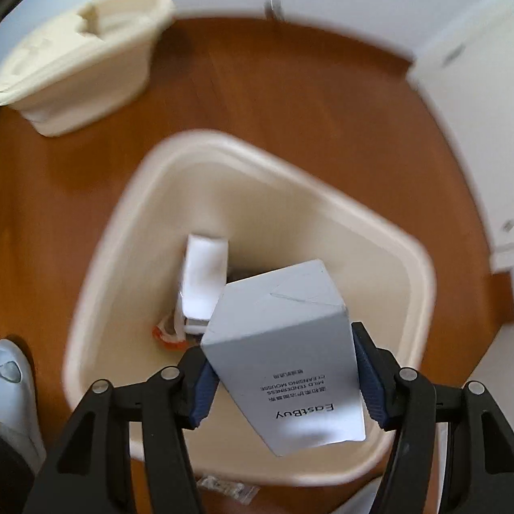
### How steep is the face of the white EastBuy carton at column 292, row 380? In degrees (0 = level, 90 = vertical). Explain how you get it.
Normal (right, down, forward): x=-0.07, y=0.23, z=-0.97
Up: x=0.26, y=-0.18, z=-0.95
Result: 30 deg

